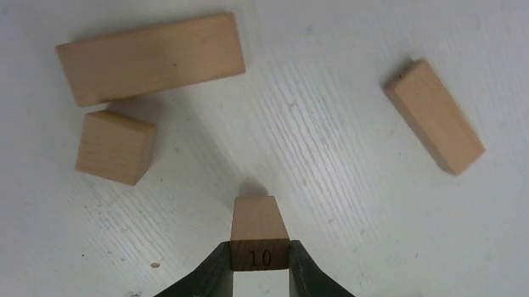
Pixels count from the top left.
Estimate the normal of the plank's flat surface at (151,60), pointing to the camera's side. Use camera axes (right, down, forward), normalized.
(0.12, 0.16, -0.98)

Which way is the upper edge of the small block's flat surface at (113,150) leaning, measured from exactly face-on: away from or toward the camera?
Toward the camera

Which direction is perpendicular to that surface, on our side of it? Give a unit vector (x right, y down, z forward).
(0.12, 0.17, -0.98)

